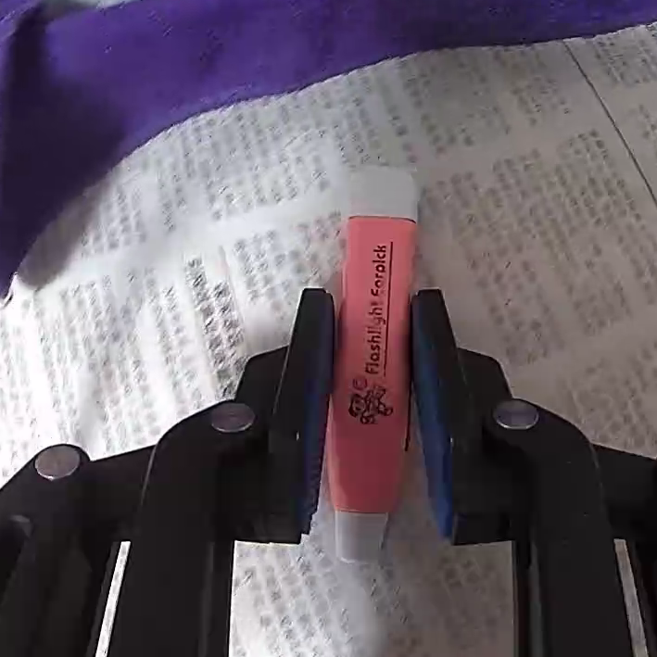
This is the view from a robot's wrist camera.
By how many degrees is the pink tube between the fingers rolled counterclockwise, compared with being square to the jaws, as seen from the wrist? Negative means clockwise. -5
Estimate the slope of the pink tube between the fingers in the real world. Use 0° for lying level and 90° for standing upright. 3°
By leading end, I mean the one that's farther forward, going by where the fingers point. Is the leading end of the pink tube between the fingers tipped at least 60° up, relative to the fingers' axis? nope
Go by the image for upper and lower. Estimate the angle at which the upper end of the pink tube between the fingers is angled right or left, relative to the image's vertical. 4° right
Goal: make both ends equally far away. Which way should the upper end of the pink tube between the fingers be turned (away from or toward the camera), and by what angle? turn it 5° toward the camera
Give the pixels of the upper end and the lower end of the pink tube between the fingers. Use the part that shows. 383,166 and 359,561
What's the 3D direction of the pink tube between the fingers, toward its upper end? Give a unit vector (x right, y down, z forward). x=0.08, y=-0.99, z=0.13
